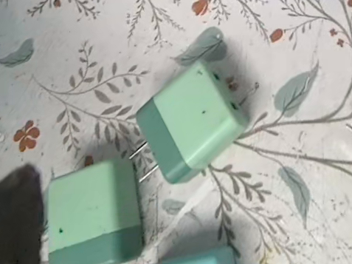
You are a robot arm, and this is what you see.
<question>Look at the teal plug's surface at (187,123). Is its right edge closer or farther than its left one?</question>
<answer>closer</answer>
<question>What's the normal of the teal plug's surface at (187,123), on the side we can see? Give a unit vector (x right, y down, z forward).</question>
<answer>(-0.41, -0.04, -0.91)</answer>
